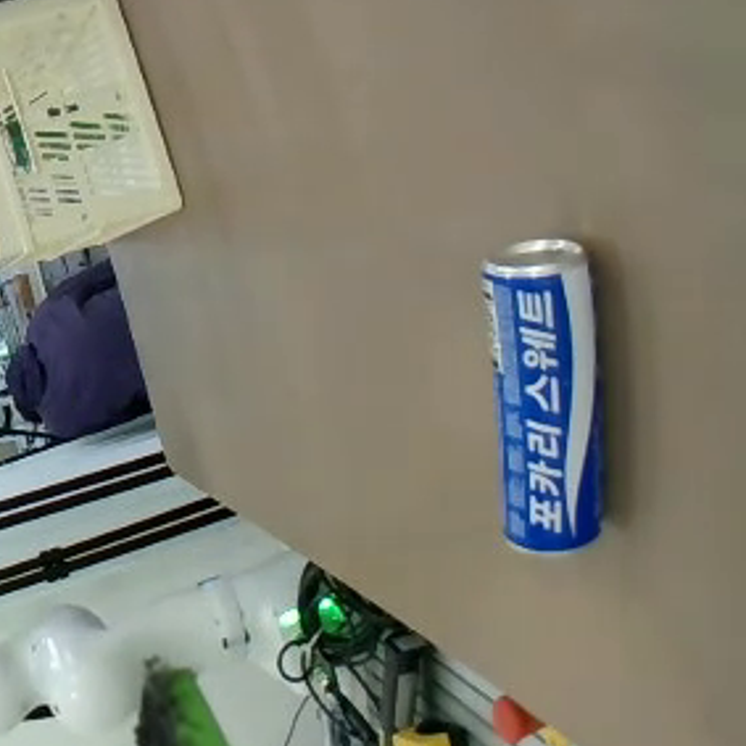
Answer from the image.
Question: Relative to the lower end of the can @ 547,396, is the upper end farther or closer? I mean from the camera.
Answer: closer

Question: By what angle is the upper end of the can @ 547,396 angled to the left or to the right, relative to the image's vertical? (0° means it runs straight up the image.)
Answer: to the left by 6 degrees

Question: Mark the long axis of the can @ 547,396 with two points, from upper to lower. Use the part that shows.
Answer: 525,241 and 558,552

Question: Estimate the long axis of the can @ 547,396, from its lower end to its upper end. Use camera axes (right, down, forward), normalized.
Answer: [-0.17, -0.94, -0.29]

